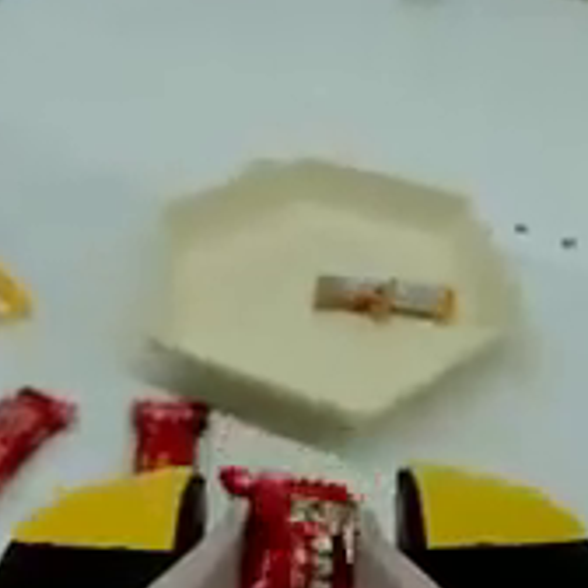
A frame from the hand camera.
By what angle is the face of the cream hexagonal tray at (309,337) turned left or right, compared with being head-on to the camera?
3° right
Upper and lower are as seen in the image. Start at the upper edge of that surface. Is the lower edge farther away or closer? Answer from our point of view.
Closer
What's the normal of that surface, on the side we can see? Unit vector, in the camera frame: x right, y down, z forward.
(0.02, -0.75, -0.66)
